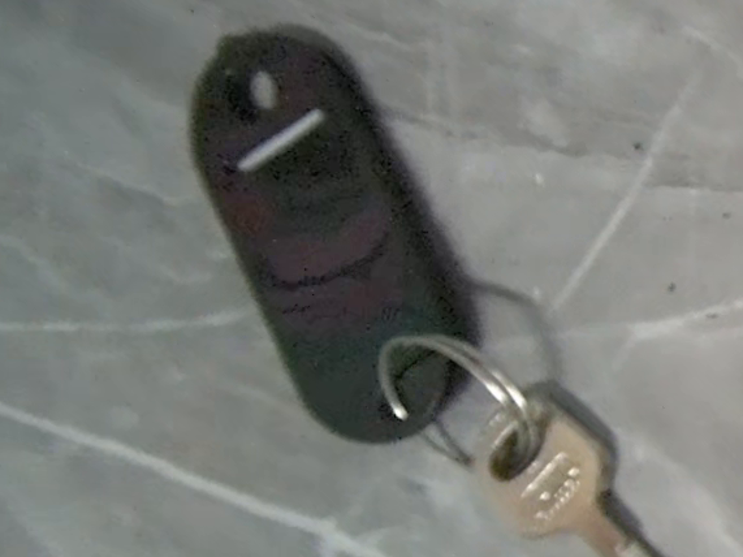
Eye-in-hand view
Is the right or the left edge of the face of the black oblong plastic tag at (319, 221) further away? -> Left.
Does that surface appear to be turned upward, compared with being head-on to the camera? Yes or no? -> Yes.
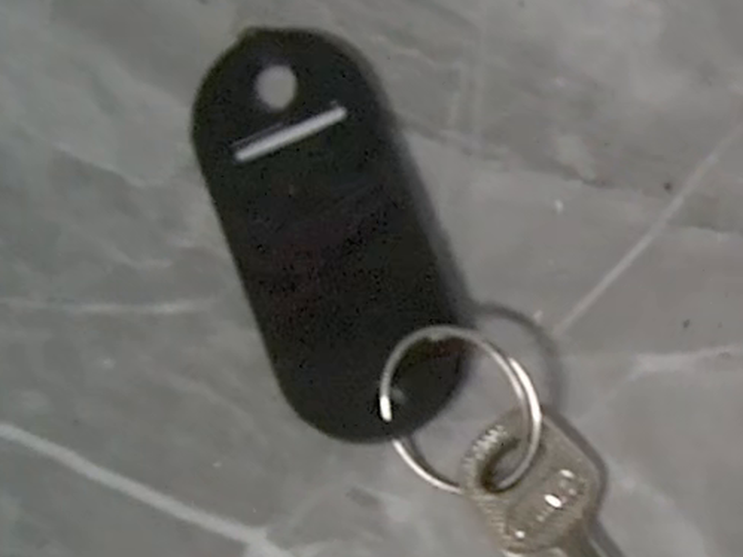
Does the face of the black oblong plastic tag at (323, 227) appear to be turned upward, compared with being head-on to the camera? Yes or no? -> Yes.
